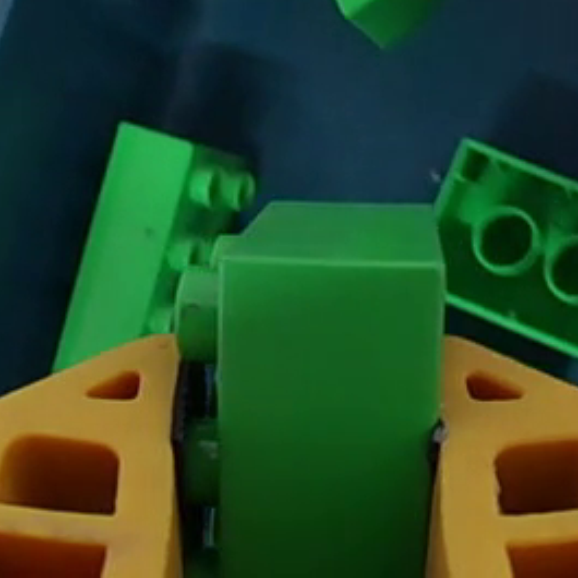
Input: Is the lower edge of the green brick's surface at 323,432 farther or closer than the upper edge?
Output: farther
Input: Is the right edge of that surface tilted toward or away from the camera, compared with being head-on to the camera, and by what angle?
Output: toward the camera by 2 degrees
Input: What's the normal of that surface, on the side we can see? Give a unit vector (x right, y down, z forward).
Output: (-0.06, 0.26, -0.96)
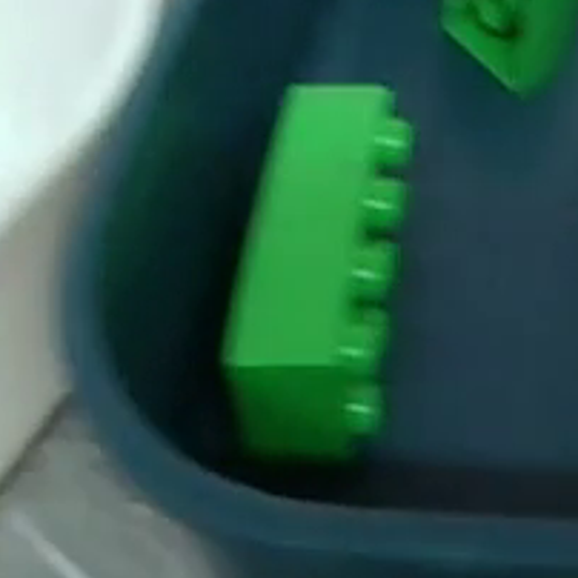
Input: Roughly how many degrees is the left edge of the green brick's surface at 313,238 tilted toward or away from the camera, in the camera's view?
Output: away from the camera by 2 degrees
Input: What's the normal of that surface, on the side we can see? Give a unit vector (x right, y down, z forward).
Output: (-0.05, -0.62, -0.78)
